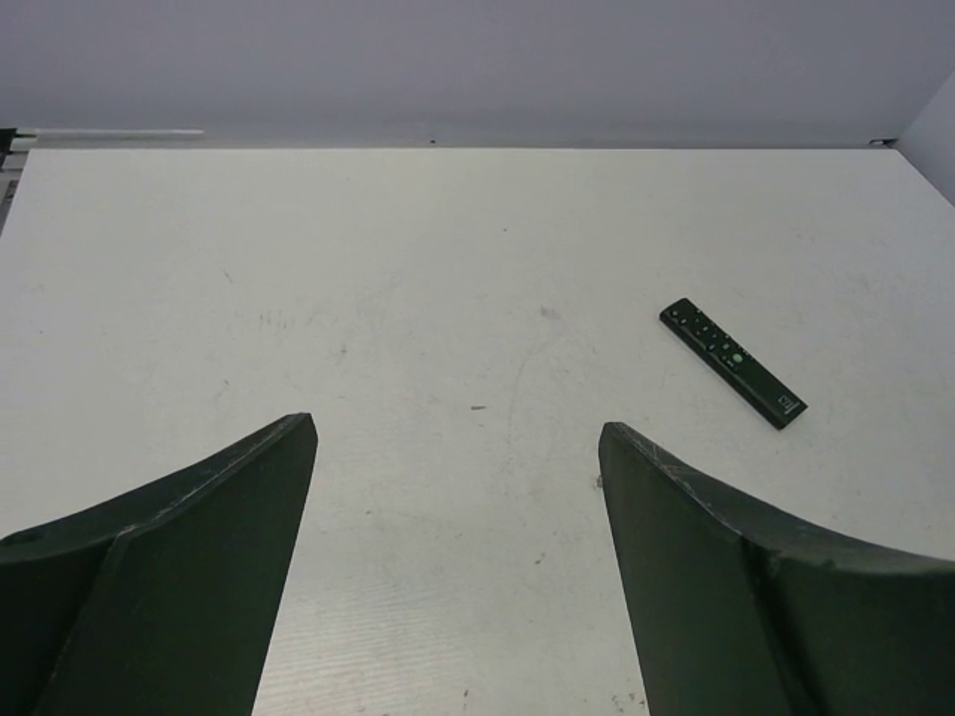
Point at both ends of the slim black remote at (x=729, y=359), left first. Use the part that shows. (x=670, y=303) and (x=793, y=419)
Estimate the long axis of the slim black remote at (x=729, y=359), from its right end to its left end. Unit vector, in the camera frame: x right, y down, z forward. (-0.59, -0.70, 0.40)
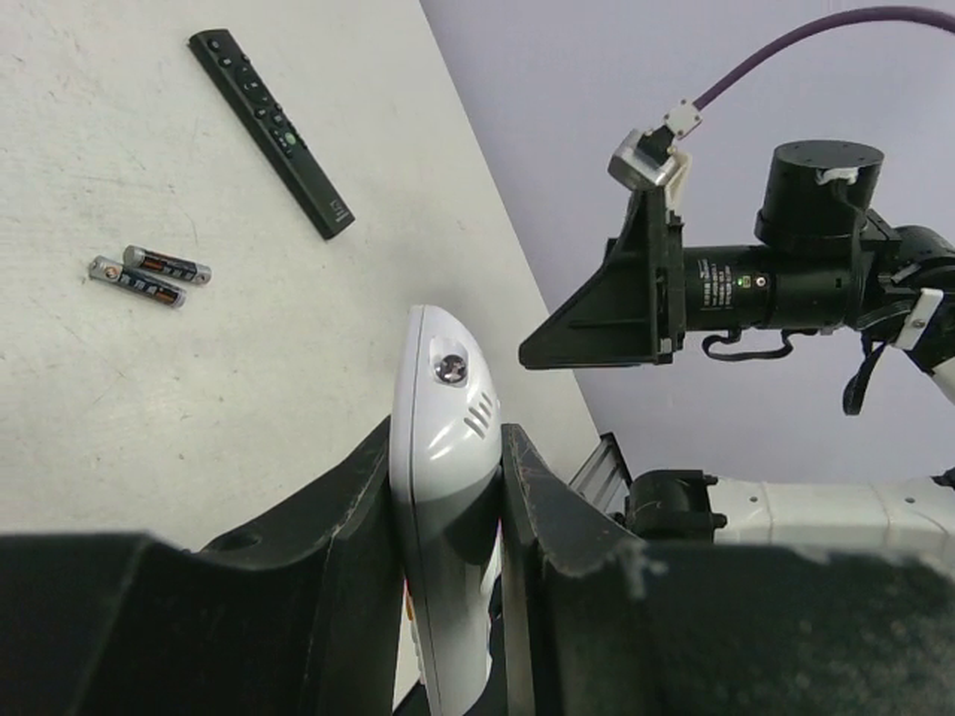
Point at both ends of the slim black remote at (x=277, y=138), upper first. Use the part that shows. (x=202, y=29) and (x=341, y=231)
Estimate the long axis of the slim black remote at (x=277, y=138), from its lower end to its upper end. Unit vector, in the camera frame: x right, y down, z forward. (-0.50, -0.78, -0.38)
